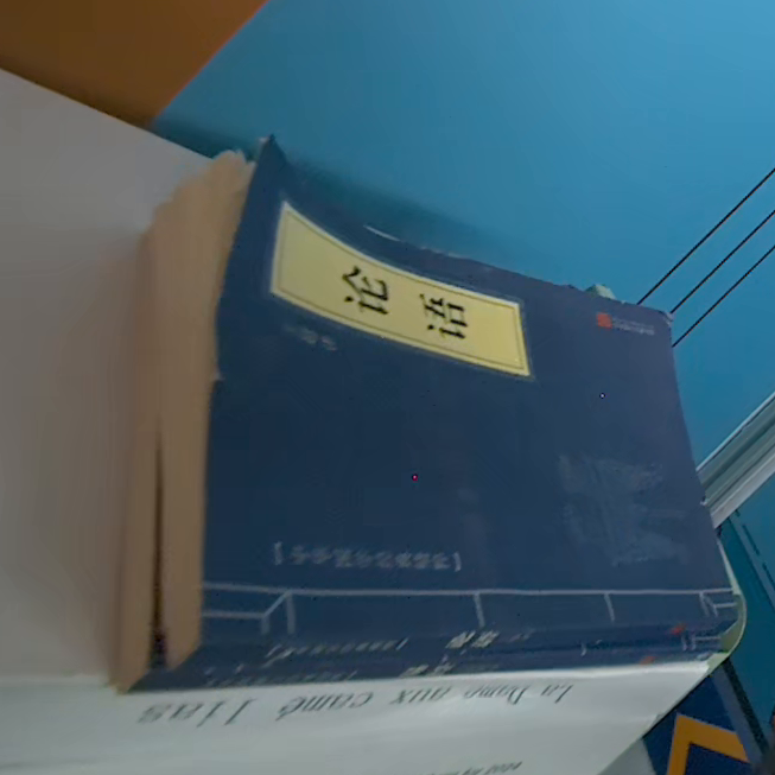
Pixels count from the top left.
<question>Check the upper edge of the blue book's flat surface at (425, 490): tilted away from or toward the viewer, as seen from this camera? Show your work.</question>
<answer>Normal (right, down, forward): (0.58, -0.52, -0.63)
Result: Away</answer>
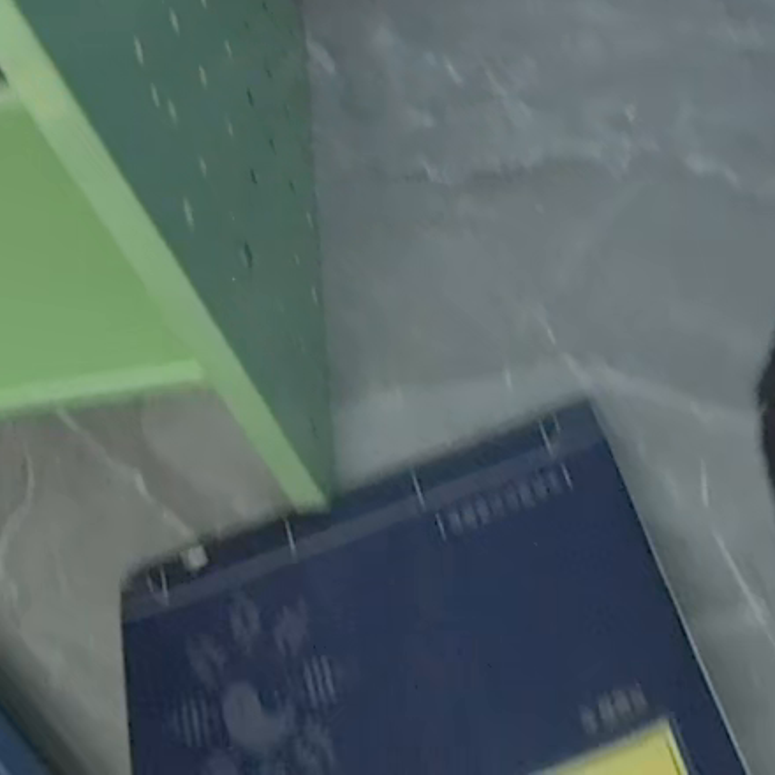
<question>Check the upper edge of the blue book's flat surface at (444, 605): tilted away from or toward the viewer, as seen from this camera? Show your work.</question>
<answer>Normal (right, down, forward): (-0.24, -0.41, -0.88)
Result: Away</answer>
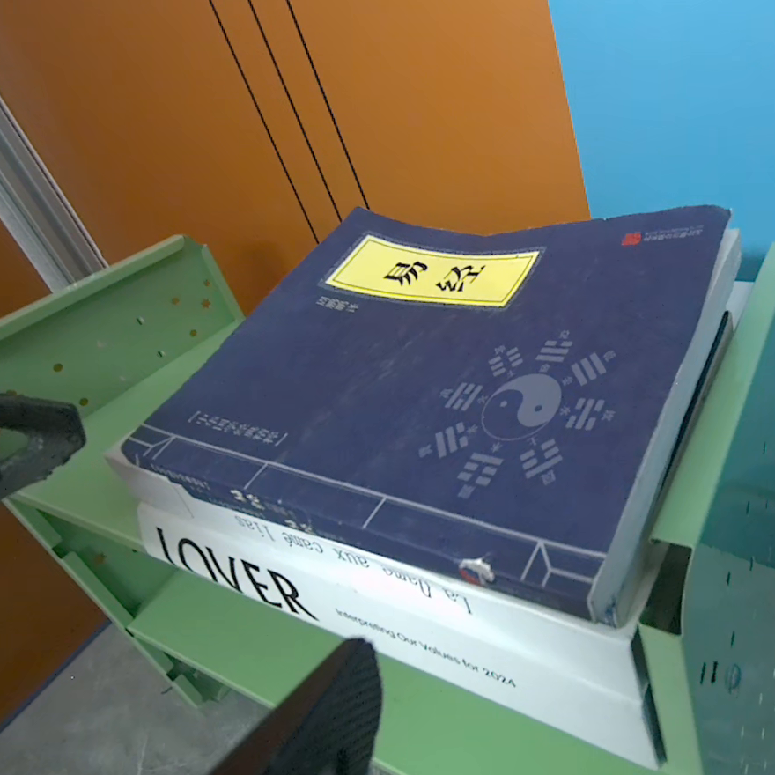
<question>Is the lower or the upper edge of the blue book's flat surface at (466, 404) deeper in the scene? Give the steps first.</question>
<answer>Normal (right, down, forward): (-0.53, -0.61, -0.59)
Result: Upper</answer>
